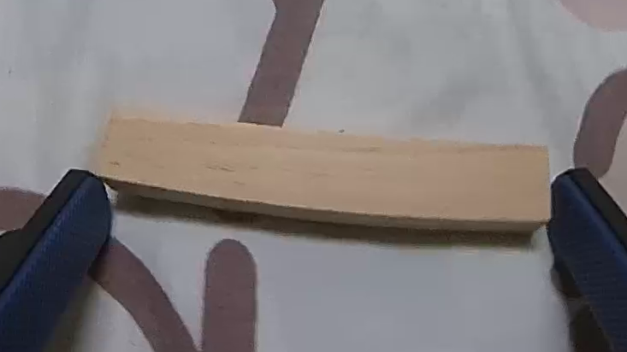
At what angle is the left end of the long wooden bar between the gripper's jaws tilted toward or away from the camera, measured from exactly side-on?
away by 6°
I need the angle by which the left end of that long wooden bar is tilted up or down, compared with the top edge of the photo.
up by 6°
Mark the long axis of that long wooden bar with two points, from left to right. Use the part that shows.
[93, 145] and [549, 195]
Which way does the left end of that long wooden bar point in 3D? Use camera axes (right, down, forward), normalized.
x=-0.99, y=-0.11, z=0.10
